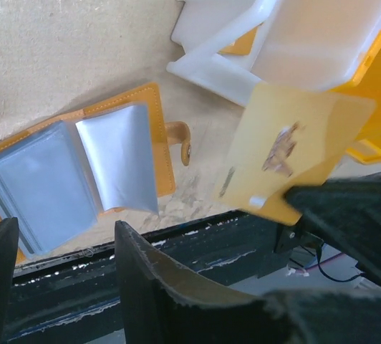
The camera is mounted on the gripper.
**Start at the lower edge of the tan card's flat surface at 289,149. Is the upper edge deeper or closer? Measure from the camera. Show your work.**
Normal (right, down, forward): (-0.12, 0.49, -0.86)
Result: closer

